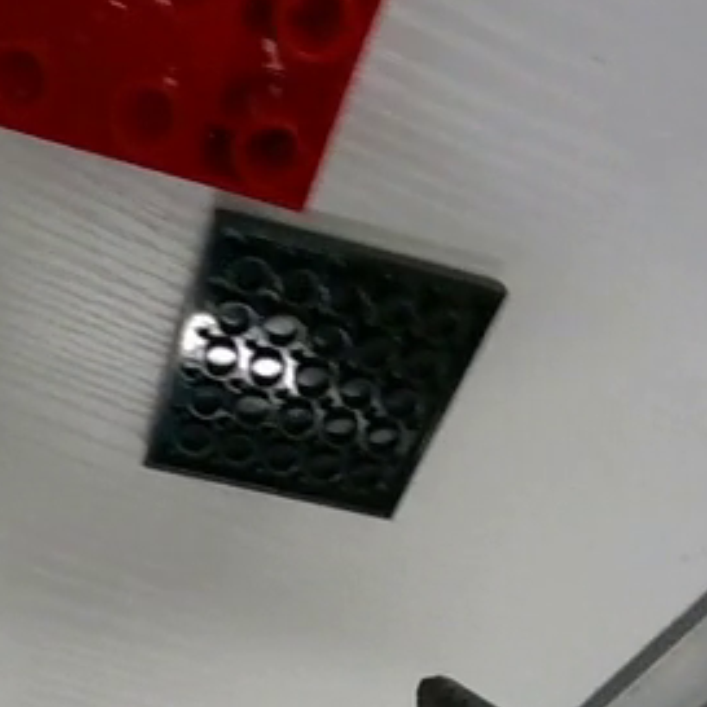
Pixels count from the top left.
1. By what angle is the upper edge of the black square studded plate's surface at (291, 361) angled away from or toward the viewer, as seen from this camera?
toward by 31°
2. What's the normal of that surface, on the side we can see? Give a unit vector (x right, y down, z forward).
[0.13, 0.51, -0.85]
